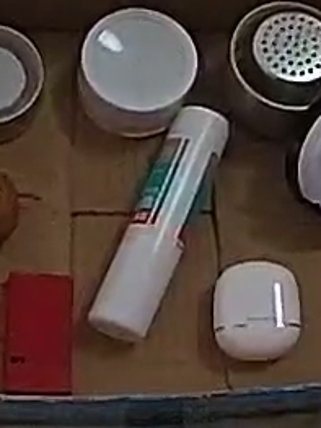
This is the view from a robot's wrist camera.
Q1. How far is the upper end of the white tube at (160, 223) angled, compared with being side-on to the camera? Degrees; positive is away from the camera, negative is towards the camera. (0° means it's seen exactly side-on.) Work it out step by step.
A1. Ends: upper (208, 107); lower (109, 338)
Axis, lower to upper (right, down, forward): x=0.36, y=-0.88, z=0.32
Result: 18

